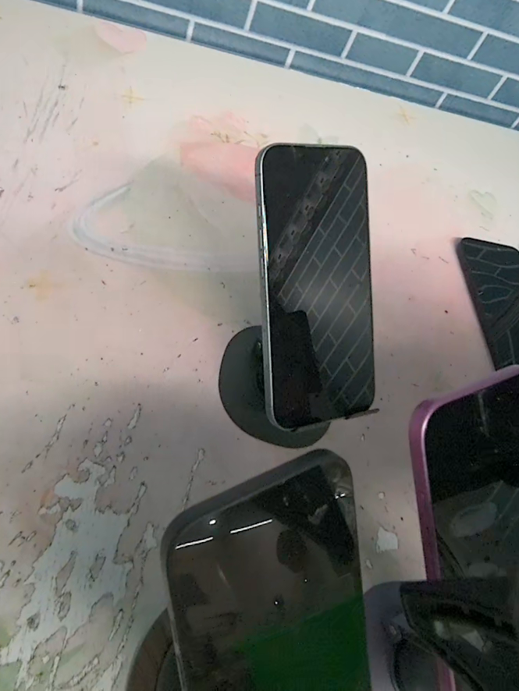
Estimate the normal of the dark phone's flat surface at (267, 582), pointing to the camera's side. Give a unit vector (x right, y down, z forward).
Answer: (0.47, 0.12, -0.87)
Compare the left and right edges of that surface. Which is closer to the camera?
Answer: Left
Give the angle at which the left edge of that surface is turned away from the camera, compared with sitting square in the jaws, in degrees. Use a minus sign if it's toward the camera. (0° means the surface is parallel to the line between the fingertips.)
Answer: -26
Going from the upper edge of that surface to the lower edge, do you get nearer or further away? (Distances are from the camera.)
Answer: Further away
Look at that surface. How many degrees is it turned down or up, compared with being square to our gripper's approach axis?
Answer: 27° up
